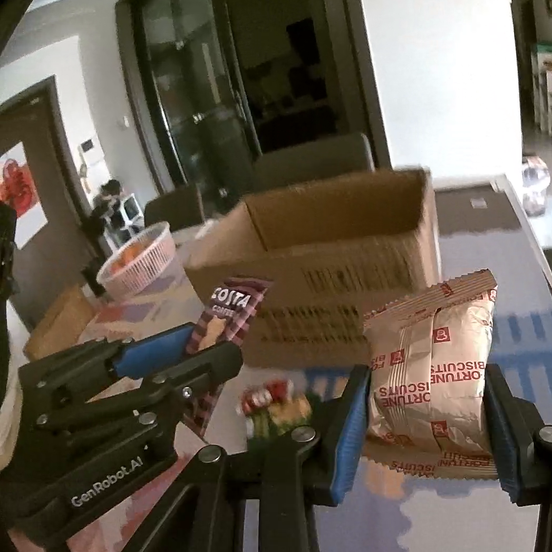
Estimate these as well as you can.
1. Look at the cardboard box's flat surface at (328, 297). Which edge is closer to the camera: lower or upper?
upper
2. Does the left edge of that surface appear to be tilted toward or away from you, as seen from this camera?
away
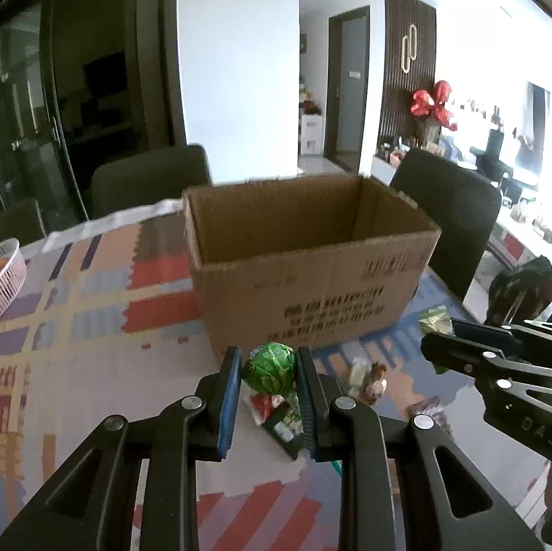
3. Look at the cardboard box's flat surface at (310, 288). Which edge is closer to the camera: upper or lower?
upper
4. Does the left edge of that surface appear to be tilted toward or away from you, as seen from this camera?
toward
